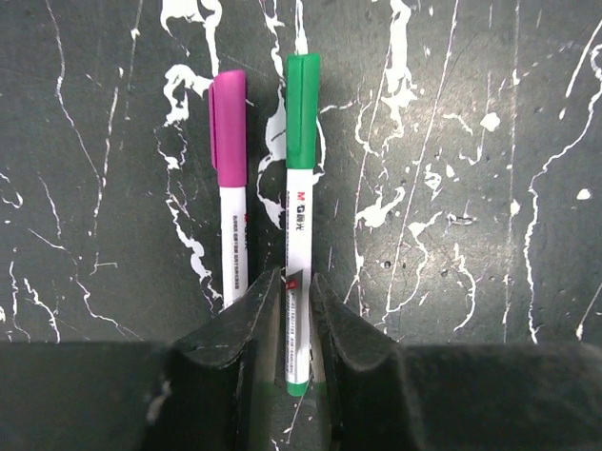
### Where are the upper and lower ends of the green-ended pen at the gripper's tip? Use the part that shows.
(x=302, y=54) and (x=297, y=395)

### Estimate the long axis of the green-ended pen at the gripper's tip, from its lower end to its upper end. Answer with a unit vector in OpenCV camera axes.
(0.02, -0.97, -0.25)

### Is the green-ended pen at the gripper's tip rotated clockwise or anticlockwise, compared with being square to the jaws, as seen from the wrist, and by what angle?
1° clockwise

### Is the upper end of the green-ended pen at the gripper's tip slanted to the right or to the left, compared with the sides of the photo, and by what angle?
1° right

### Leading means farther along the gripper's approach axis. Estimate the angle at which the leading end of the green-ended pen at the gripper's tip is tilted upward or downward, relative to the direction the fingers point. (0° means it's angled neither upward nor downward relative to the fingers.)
55° up

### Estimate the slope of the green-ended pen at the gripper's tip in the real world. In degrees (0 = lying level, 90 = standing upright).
0°

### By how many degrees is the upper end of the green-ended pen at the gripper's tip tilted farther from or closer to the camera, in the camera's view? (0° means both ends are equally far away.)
18° closer

